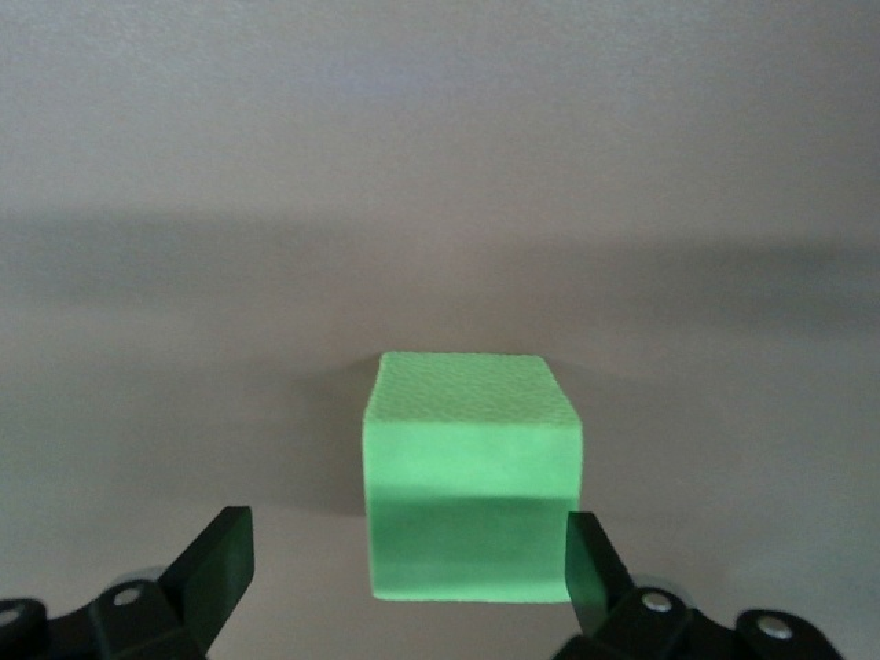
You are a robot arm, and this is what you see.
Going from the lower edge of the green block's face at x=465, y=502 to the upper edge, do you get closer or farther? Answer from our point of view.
closer
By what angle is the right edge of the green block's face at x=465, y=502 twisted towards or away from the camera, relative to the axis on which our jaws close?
0 deg
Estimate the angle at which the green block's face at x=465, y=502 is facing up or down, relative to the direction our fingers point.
11 deg down
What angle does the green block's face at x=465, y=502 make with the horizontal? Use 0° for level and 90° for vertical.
5 deg
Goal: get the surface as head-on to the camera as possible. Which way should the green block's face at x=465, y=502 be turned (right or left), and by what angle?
turn it 3 deg left
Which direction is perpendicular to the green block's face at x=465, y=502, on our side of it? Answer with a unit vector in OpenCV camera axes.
[0.00, 0.27, -0.96]
